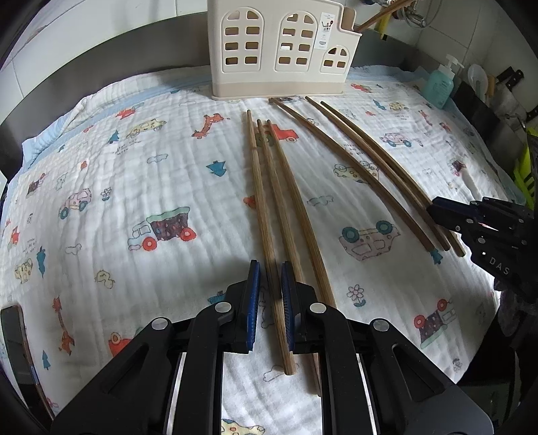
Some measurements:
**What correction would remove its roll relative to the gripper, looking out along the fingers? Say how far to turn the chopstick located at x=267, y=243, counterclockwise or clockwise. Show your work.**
Ends: upper x=248, y=110; lower x=289, y=375
Axis, lower to upper (right, down, forward): [-0.14, -0.87, 0.46]
Fingers: [0.00, -0.27, 0.96]
Result: turn it clockwise by 12 deg

